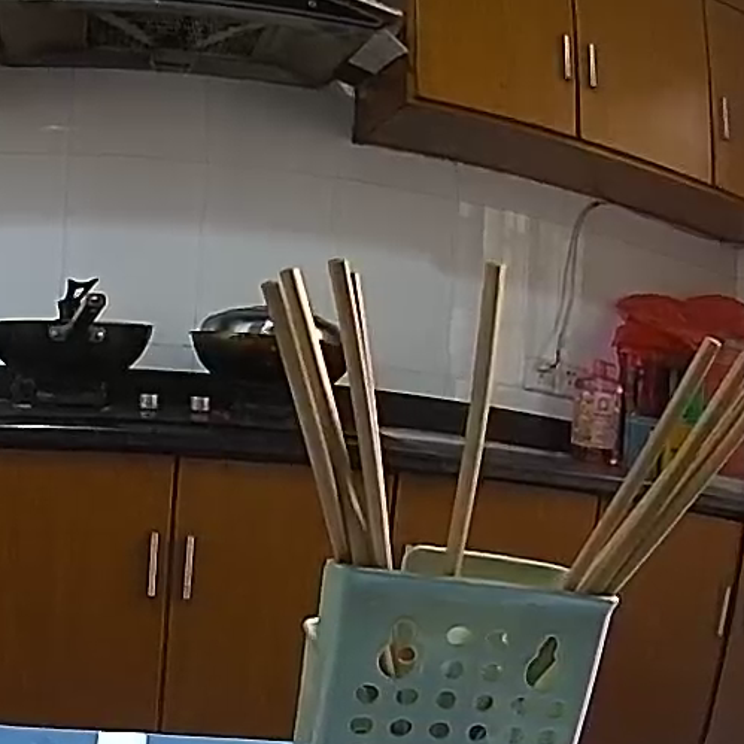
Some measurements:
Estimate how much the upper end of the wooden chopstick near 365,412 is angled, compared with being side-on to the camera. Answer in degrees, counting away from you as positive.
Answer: -22
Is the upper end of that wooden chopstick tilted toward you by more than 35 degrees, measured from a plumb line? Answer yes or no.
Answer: No
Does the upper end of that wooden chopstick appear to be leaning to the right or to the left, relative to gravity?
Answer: To the left
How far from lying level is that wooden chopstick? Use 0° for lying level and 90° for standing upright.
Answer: 66 degrees
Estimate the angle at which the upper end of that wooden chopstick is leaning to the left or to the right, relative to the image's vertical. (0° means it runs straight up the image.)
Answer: To the left by 7 degrees
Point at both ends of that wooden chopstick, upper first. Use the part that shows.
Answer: 343,257 and 381,567
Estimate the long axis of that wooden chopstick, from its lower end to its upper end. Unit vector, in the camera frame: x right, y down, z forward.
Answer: [-0.10, -0.94, -0.32]
